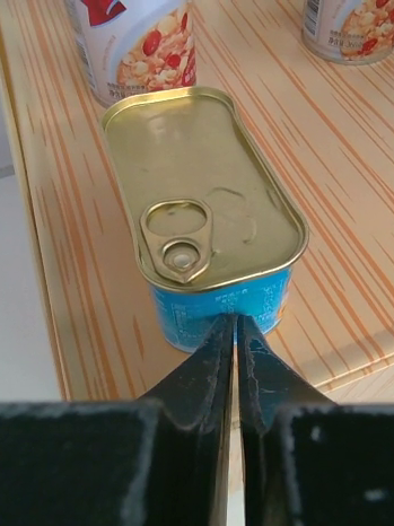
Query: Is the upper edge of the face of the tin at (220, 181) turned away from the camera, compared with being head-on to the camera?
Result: yes
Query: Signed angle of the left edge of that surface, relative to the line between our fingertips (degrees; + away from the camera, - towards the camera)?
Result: -3
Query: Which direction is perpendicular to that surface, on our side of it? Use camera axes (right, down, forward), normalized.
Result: x=-0.04, y=-0.56, z=-0.83
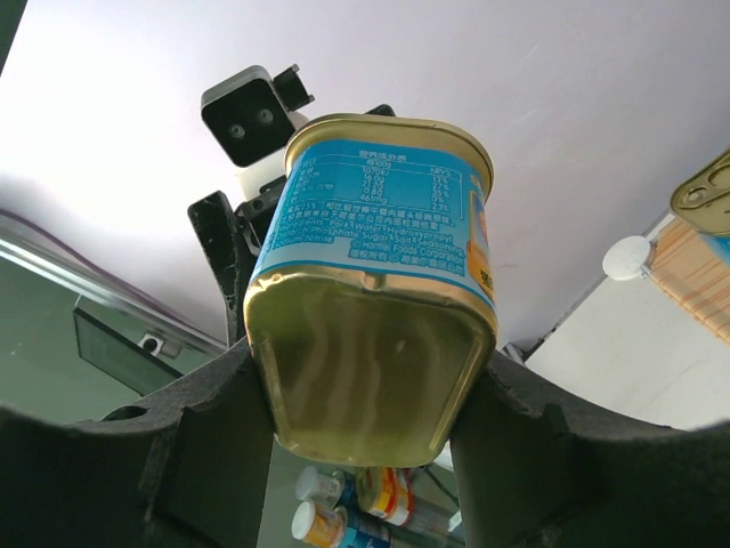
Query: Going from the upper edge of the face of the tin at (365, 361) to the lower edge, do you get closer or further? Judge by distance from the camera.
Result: further
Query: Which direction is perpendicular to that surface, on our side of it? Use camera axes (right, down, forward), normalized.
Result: x=-0.10, y=0.64, z=-0.76
